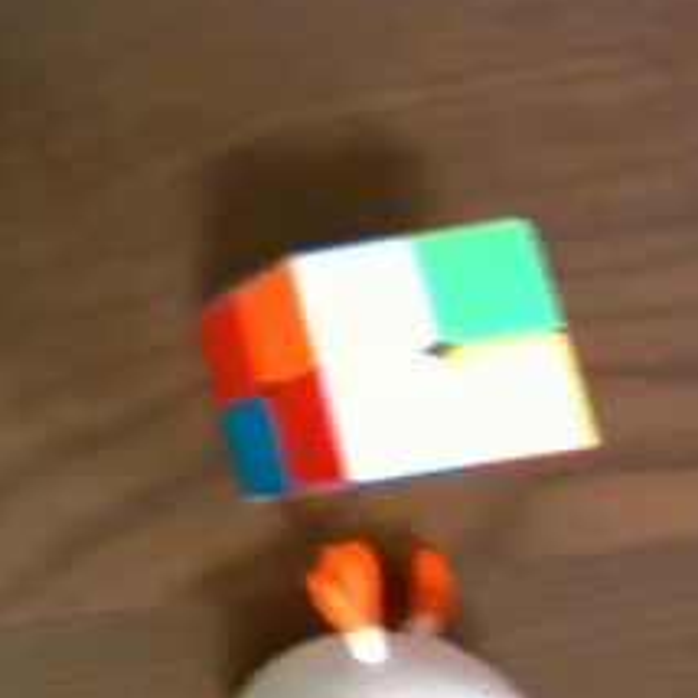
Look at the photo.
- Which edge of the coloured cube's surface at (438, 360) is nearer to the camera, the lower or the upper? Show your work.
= Normal (right, down, forward): x=0.46, y=-0.20, z=-0.87
Result: lower
